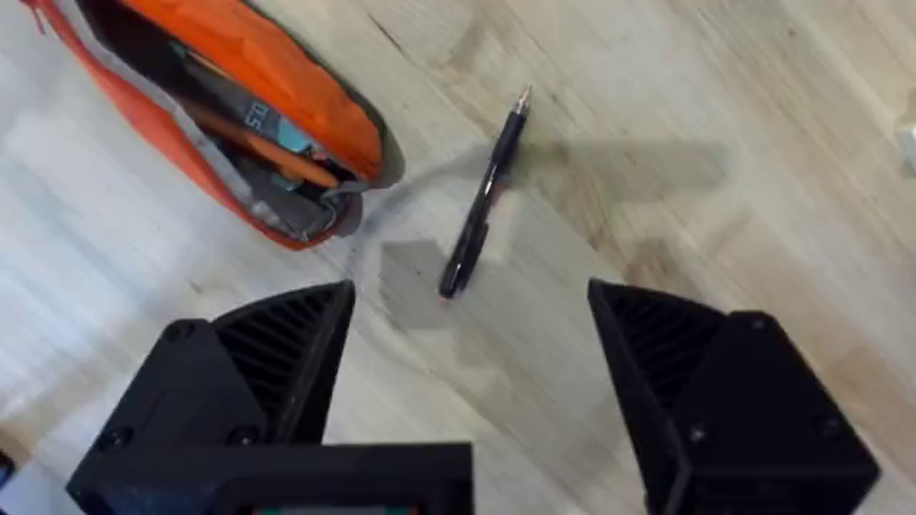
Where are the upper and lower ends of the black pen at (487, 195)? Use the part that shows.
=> (529, 86) and (447, 298)
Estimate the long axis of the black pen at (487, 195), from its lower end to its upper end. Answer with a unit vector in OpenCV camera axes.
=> [0.35, -0.92, -0.20]
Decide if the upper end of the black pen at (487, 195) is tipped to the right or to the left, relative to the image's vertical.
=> To the right
